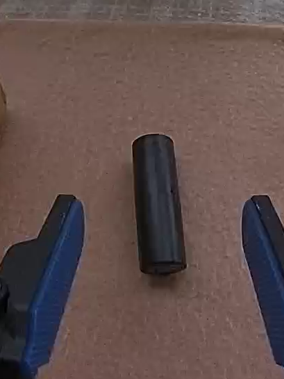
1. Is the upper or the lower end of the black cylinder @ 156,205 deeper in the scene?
The upper end.
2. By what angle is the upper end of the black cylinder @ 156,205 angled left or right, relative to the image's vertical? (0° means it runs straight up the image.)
Left by 4 deg.
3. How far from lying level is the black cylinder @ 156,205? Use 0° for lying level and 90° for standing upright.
1 deg.
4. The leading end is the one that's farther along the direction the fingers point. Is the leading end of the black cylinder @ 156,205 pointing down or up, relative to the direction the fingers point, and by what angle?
Up by 37 deg.
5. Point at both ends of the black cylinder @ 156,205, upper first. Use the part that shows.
152,134 and 161,276
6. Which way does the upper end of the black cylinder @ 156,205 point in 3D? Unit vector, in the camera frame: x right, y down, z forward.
x=-0.04, y=-0.90, z=0.43
